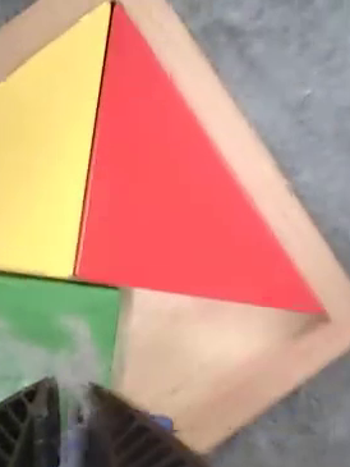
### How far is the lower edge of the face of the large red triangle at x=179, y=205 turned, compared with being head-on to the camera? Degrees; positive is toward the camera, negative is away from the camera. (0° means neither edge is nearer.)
3

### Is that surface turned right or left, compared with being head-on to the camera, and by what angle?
right by 14°

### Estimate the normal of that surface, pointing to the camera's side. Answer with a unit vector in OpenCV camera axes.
[0.23, 0.00, -0.97]

